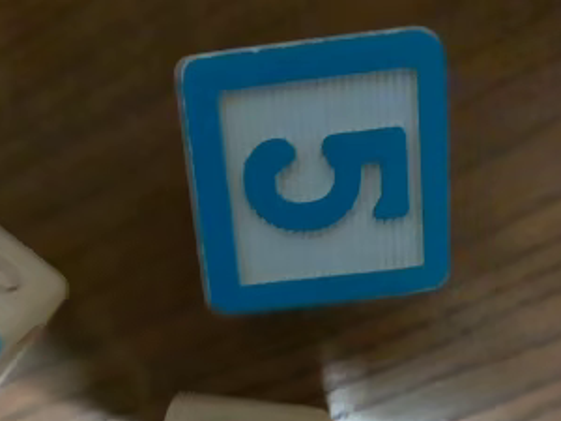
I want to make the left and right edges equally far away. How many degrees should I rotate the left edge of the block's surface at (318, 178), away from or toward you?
Turn it away from me by 6 deg.

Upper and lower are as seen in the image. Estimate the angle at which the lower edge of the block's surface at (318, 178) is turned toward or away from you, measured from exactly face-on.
Away from me by 2 deg.

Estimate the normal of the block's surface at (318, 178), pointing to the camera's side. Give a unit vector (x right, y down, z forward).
[0.05, 0.09, -1.00]

